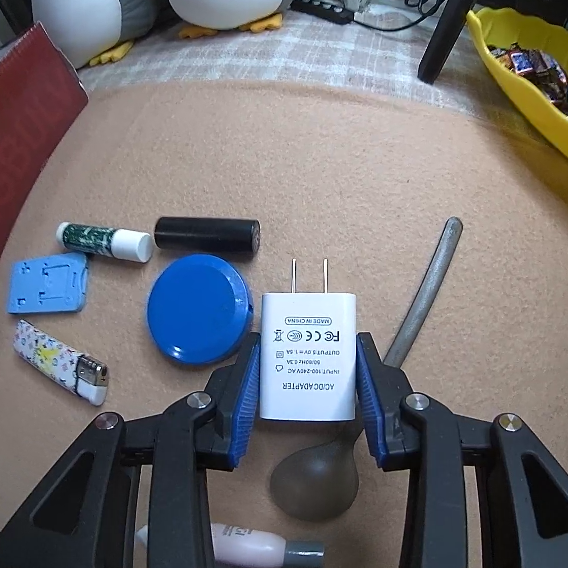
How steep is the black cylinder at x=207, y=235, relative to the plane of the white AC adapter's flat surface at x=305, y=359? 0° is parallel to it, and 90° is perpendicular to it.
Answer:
2°
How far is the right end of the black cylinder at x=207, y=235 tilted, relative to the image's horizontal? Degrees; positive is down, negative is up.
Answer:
4
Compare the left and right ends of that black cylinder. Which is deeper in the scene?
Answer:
left
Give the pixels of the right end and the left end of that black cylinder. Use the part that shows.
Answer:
x=260, y=239 and x=153, y=232
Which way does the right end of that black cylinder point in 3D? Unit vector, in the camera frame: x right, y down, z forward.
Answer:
x=0.99, y=0.09, z=-0.13
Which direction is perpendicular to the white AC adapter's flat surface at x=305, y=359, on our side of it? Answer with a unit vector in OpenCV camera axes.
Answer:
x=-0.14, y=-0.23, z=-0.96
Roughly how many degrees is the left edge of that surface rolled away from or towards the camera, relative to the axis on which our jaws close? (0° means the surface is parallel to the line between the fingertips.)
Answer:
away by 4°
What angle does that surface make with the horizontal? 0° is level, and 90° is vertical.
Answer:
4°
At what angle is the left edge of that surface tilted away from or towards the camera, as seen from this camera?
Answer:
away by 4°
